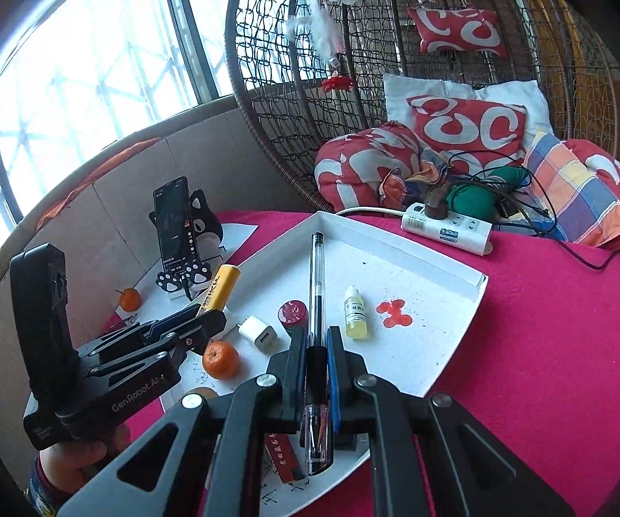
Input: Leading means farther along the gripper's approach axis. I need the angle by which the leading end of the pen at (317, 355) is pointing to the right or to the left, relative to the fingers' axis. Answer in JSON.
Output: {"direction": "none", "degrees": 0}
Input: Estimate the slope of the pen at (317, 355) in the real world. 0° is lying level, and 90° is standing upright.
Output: 6°
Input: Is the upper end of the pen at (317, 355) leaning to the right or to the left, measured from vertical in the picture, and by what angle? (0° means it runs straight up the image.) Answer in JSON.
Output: {"direction": "none", "degrees": 0}
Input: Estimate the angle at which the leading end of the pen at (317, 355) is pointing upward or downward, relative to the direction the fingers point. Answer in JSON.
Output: {"direction": "up", "degrees": 34}
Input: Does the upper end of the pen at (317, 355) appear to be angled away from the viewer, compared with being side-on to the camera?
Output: yes
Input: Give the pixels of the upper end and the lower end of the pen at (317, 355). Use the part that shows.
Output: (317, 232) and (317, 475)
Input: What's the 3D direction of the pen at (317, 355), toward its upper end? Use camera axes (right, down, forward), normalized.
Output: x=0.02, y=-0.73, z=0.69
